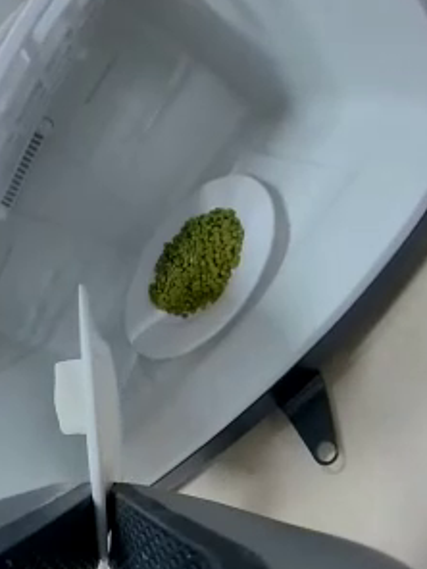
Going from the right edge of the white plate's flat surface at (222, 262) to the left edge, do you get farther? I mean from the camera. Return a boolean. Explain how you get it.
Normal (right, down, forward): x=-0.63, y=-0.43, z=-0.65
Result: true
